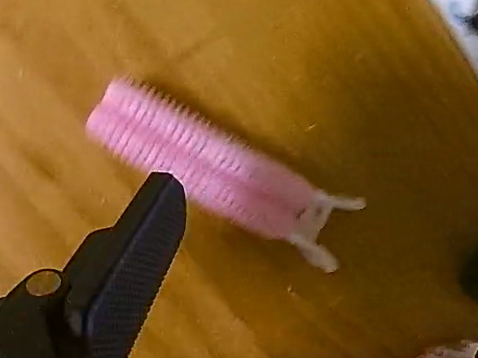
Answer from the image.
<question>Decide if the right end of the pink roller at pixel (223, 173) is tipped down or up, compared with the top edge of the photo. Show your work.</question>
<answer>Ends: right (350, 241); left (101, 97)
Result: down</answer>
